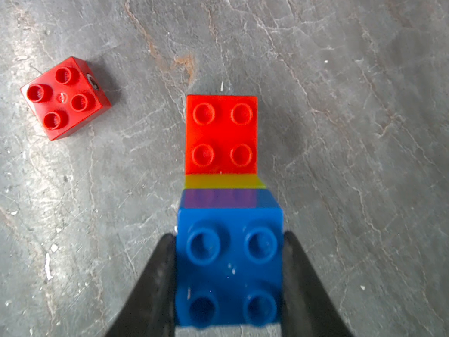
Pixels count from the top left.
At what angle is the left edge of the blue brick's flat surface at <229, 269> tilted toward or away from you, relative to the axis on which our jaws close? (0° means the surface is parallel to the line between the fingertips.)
4° toward.
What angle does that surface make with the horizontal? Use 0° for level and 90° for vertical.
3°.
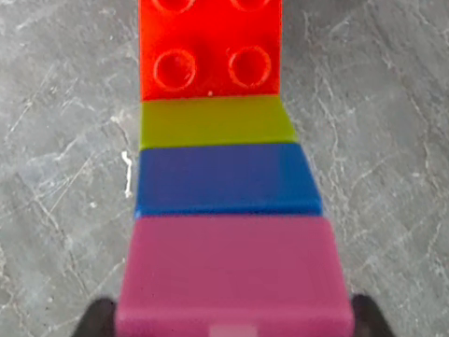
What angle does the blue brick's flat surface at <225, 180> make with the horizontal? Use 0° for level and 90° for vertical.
89°.
